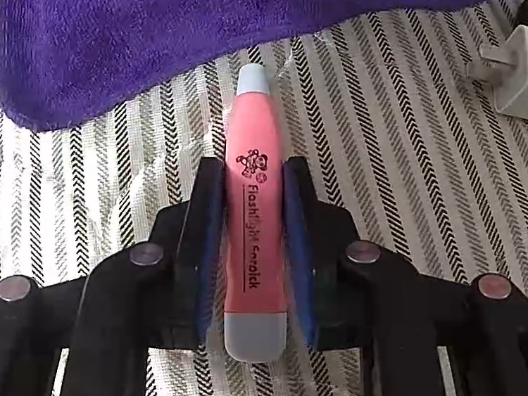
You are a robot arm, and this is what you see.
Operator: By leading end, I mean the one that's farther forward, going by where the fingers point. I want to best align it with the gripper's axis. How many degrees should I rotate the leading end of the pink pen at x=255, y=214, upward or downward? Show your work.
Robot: Ends: upper x=253, y=64; lower x=257, y=362
Axis, lower to upper (right, down, forward): [-0.02, -0.97, 0.22]
Fingers: [-0.04, -0.55, 0.83]
Result: Turn it 44° down
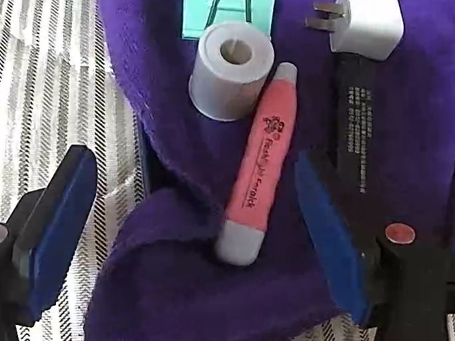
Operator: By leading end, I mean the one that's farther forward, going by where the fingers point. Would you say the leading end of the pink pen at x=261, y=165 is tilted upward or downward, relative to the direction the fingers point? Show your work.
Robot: Ends: upper x=286, y=63; lower x=232, y=264
Axis, lower to upper (right, down, forward): [0.27, -0.89, 0.38]
Fingers: [-0.08, -0.54, 0.84]
Result: Up
